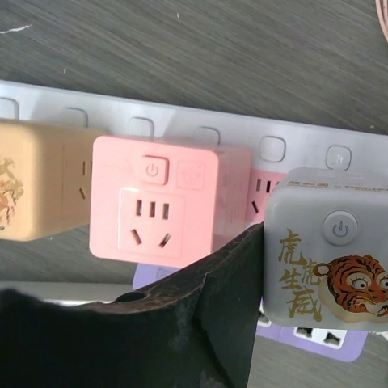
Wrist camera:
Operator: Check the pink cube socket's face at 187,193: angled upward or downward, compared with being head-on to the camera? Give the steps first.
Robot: Normal (right, down, forward): x=-0.38, y=0.14, z=-0.92
Result: Down.
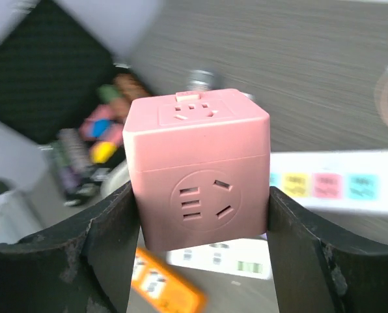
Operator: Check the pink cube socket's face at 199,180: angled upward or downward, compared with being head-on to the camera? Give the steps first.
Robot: Normal (right, down, forward): x=0.05, y=0.37, z=-0.93
Result: Down.
